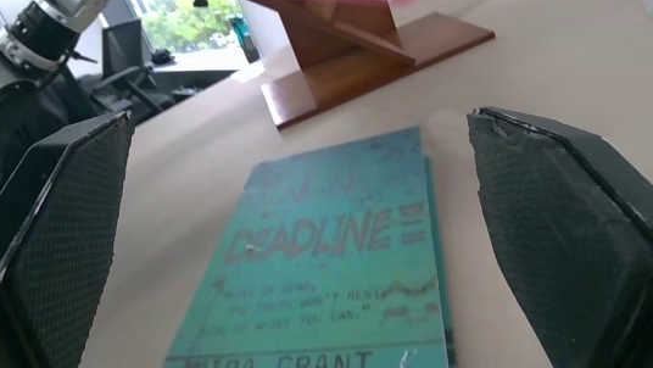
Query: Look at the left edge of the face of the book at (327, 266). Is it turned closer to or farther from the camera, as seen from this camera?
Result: Farther from the camera.
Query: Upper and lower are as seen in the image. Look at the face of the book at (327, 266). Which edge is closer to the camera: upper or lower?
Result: The lower edge.
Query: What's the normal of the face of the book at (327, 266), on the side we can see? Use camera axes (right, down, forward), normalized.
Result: x=-0.37, y=-0.75, z=-0.54
